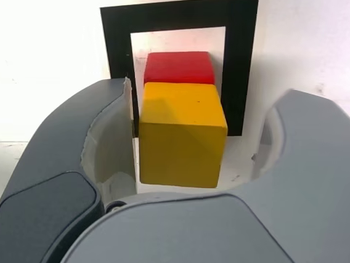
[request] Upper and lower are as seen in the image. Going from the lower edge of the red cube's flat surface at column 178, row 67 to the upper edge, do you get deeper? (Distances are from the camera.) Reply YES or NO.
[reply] YES
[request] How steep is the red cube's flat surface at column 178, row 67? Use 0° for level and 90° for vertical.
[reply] 88°
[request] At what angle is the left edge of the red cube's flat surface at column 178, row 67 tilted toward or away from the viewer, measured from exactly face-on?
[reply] Toward by 1°
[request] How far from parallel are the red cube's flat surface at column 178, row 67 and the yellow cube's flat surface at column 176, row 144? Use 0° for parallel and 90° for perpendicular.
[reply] 77°
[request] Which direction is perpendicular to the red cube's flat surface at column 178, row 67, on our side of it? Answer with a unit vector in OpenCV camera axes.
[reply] (0.02, -0.78, -0.63)
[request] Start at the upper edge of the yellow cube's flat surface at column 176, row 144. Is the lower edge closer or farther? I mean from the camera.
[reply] Farther
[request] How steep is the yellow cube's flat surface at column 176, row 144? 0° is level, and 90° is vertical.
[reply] 11°
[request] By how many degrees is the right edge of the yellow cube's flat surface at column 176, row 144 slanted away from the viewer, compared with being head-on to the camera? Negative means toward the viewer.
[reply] 0
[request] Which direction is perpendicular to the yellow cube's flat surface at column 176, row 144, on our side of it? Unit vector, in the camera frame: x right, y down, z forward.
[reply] (-0.01, 0.44, -0.90)
